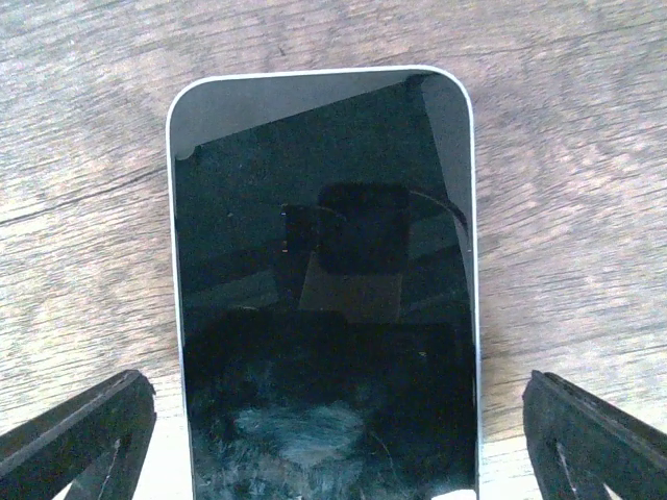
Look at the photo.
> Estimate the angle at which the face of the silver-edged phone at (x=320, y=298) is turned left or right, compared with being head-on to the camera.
left by 3 deg
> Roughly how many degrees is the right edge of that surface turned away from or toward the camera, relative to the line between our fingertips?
toward the camera by 1 deg
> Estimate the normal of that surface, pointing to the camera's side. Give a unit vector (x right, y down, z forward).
x=-0.02, y=0.06, z=-1.00
